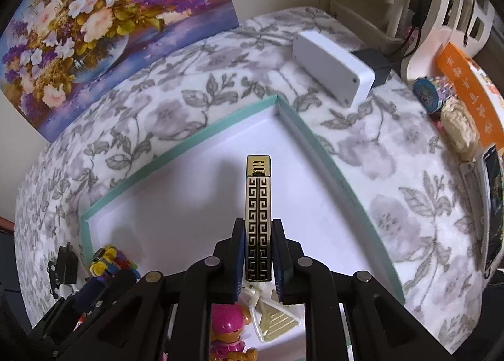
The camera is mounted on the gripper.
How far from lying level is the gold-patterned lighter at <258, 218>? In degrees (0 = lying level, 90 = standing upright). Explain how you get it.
Ends: upper <258, 155>; lower <257, 281>
Axis, lower to upper (right, down, forward): (0.01, -0.96, 0.29)
Up: (-0.16, -0.30, -0.94)
Result: 1°.
